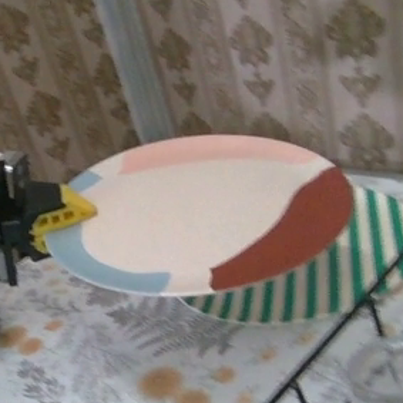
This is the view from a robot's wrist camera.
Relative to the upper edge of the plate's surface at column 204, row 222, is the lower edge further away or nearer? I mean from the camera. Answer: nearer
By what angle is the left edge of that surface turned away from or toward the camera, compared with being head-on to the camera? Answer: away from the camera by 9 deg
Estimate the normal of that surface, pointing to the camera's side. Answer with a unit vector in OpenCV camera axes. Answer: x=-0.09, y=-0.85, z=-0.51
